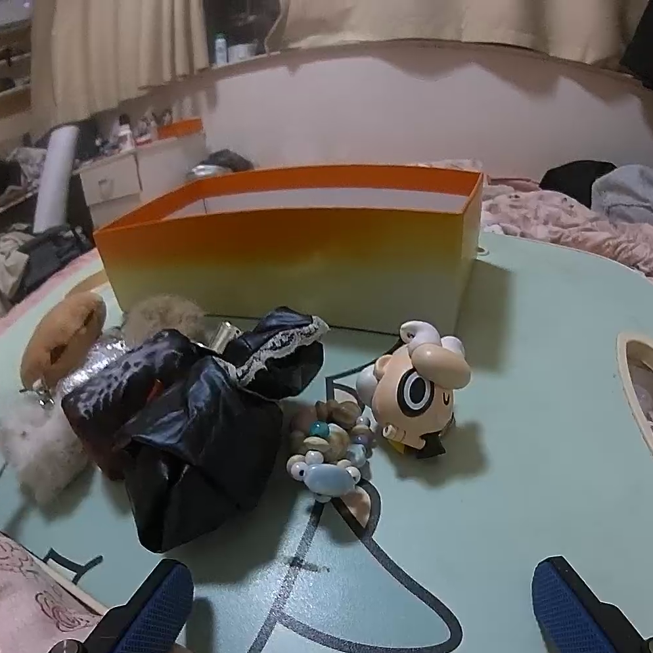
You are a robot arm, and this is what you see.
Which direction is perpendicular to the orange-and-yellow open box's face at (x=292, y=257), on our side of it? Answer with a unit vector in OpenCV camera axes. [-0.37, 0.54, -0.76]
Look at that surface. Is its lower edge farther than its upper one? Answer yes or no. Yes
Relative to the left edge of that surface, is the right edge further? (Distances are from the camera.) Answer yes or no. No
